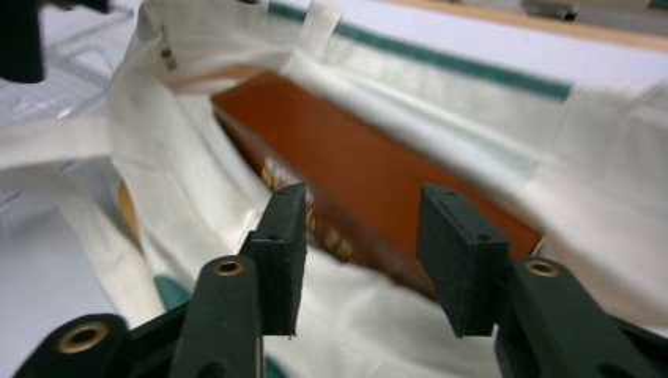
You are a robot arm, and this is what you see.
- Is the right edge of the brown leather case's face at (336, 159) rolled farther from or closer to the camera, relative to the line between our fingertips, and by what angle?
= closer by 2 degrees
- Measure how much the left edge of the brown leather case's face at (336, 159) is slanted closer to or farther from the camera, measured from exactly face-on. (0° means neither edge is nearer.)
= farther by 2 degrees
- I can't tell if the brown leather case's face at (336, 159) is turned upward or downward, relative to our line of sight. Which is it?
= up
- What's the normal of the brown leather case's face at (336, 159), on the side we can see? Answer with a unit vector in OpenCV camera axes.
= [-0.03, -0.68, -0.73]
